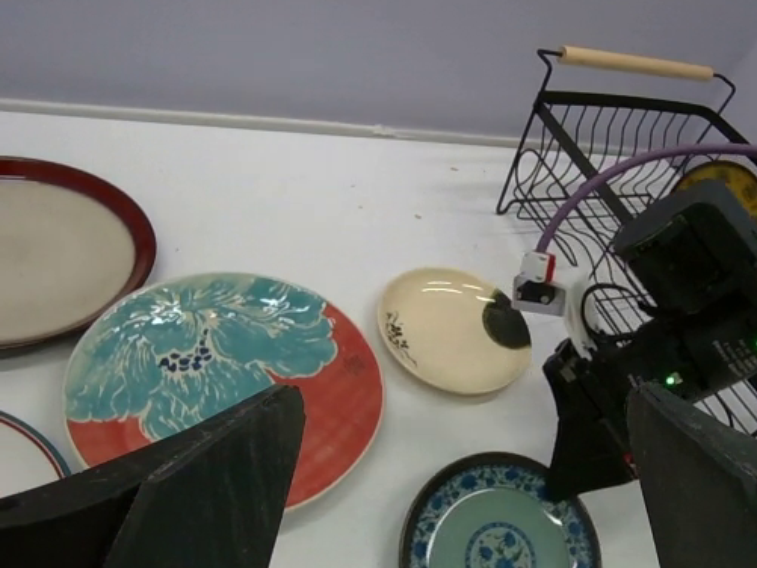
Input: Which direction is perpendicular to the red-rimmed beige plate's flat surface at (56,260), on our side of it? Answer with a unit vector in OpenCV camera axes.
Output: [0.21, -0.66, -0.72]
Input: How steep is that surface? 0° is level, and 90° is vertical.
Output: 2°
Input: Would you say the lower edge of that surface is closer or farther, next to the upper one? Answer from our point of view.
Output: closer
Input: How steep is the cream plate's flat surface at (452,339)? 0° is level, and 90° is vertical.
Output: 0°
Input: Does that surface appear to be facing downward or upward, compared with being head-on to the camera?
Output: up
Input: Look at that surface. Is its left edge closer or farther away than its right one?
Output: closer
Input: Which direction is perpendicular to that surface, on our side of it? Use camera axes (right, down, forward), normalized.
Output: [0.22, -0.67, -0.71]
